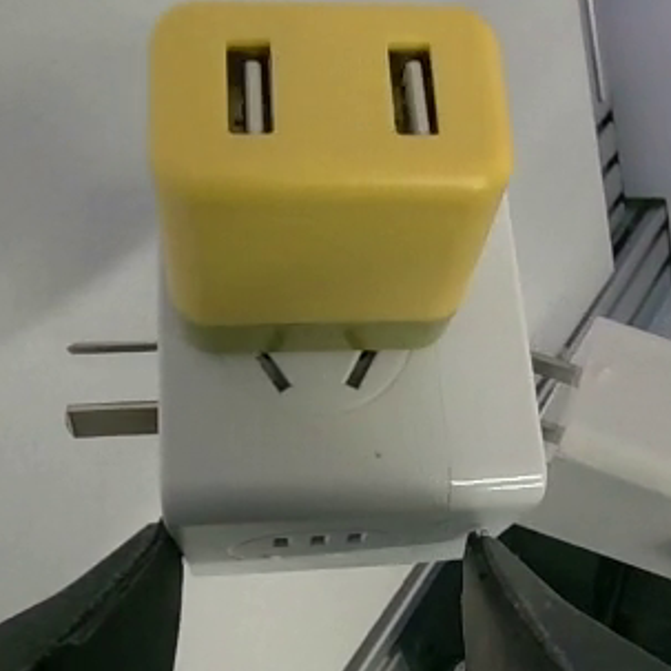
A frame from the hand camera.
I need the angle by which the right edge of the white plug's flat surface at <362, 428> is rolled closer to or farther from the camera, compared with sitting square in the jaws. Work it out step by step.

Normal (right, down, forward): x=0.07, y=-0.28, z=-0.96
Line between the fingertips: x=1.00, y=0.01, z=-0.04
Result: Farther by 6°

